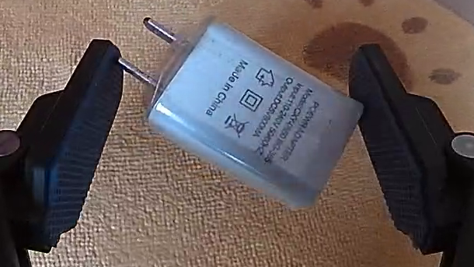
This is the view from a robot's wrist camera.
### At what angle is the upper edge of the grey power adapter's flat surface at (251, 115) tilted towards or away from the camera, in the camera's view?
14° away from the camera

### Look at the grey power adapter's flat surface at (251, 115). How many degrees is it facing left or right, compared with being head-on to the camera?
8° right

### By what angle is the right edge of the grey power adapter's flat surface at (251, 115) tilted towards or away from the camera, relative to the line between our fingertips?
4° away from the camera

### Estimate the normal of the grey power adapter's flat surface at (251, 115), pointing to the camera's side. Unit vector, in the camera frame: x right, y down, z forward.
(0.10, -0.21, -0.97)

